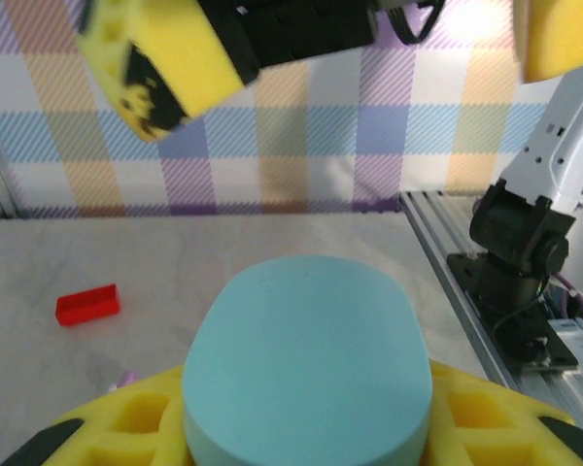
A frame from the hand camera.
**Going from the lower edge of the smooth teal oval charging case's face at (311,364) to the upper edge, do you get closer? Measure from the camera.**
No.

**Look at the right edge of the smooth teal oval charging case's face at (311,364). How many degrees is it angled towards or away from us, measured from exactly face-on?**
Away from us by 4°.

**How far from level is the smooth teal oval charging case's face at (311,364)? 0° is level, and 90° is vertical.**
3°.

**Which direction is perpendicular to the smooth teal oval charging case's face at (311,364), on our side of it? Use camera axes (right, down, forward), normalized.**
(0.02, -0.87, -0.50)

